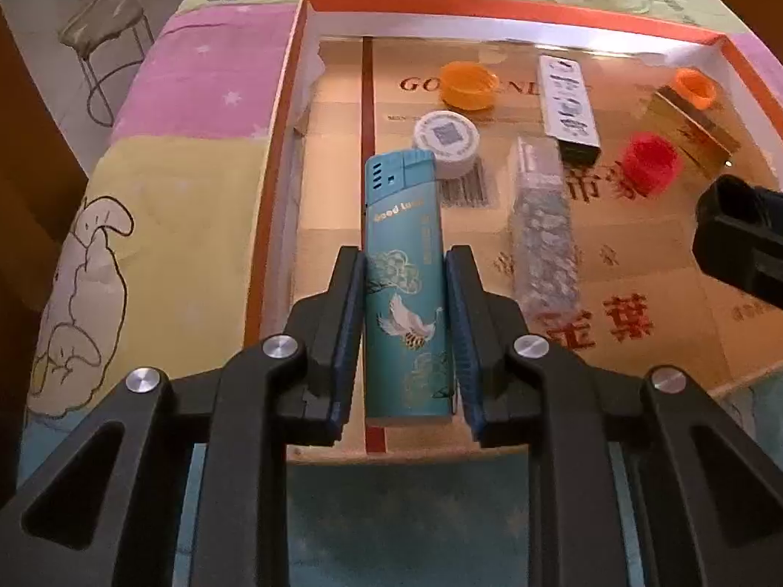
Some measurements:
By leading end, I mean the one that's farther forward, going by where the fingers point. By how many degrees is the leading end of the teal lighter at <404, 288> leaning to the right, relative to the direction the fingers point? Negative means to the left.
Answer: -4
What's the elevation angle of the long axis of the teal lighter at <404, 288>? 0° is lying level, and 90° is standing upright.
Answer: 4 degrees
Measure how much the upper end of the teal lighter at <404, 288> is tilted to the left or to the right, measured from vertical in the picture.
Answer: Left by 3 degrees
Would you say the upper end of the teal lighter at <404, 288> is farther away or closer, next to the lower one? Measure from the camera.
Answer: Farther away
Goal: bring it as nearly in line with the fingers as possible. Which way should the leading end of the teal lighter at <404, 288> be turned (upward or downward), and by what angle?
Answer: Turn it down by 36 degrees
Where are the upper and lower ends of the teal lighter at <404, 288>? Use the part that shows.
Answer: <396, 150> and <412, 425>
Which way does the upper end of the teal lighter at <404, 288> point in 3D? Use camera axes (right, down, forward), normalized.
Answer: [-0.04, -0.94, 0.34]
